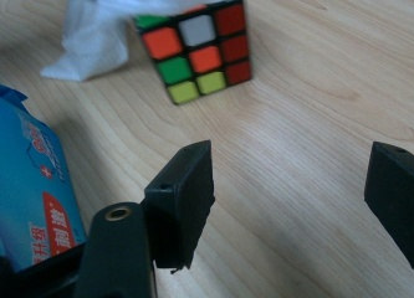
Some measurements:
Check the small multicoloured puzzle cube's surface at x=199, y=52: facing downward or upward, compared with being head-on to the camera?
down

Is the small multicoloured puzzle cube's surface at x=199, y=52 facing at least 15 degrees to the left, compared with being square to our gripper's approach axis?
no

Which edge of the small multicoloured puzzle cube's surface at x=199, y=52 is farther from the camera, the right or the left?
right

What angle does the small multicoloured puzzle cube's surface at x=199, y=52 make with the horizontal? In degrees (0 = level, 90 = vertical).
79 degrees

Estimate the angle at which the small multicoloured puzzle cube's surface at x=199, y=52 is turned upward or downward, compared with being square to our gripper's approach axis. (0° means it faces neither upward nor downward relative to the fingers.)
down by 28 degrees

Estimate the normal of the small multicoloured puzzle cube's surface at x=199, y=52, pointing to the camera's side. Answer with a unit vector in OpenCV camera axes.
x=0.24, y=0.66, z=-0.71

